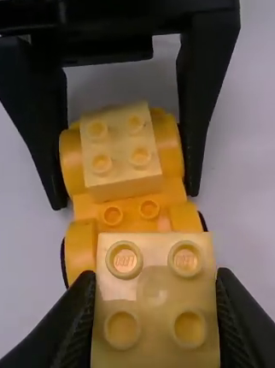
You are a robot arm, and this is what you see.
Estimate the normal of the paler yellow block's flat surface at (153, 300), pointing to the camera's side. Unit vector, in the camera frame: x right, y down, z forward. x=-0.07, y=-0.30, z=-0.95
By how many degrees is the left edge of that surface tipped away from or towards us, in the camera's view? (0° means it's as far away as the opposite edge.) away by 2 deg
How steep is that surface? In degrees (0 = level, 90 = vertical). 6 deg
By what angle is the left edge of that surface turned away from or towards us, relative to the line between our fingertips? 0 deg
